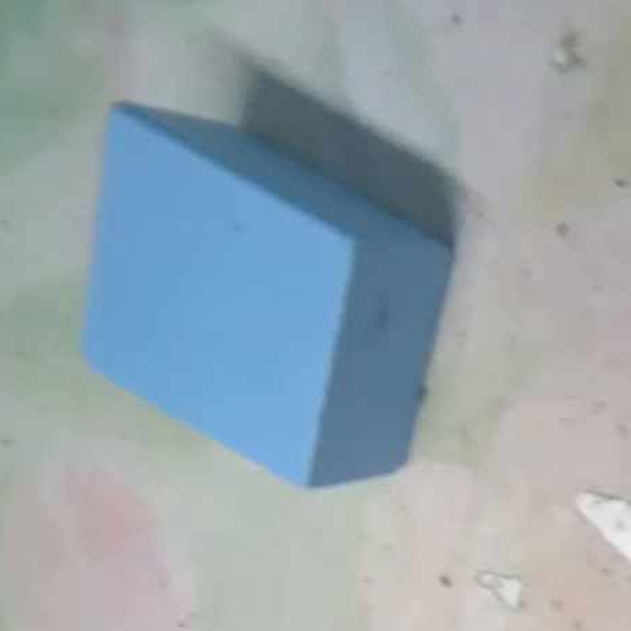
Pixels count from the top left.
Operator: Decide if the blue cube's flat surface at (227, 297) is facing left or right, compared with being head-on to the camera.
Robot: Left.
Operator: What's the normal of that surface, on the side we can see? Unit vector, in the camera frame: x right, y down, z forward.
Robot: [-0.69, 0.08, -0.72]
